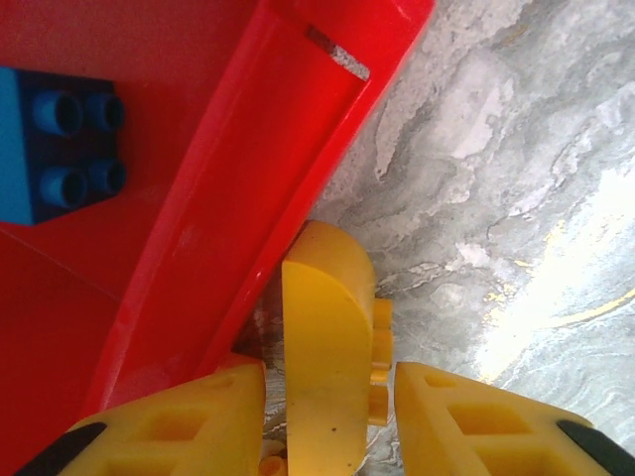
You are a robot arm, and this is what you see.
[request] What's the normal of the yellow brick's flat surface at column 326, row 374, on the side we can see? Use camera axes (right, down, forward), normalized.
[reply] [-0.17, 0.30, -0.94]
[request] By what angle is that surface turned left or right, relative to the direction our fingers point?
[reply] left by 8°
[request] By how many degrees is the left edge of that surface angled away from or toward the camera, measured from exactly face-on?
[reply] away by 11°
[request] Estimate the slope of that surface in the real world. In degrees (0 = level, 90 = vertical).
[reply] 1°
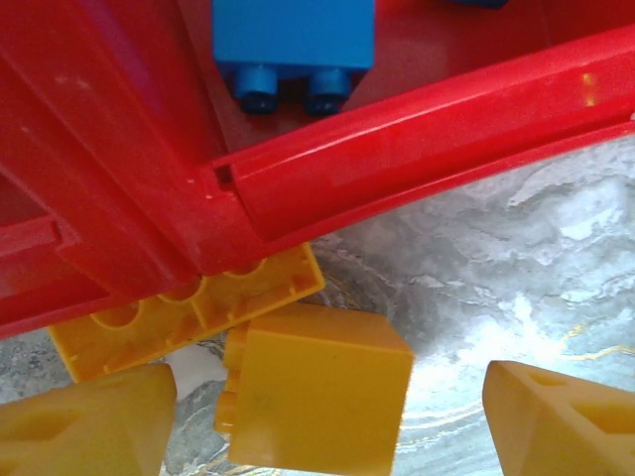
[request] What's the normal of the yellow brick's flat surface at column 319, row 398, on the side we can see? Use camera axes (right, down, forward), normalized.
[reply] [0.04, 0.09, -1.00]
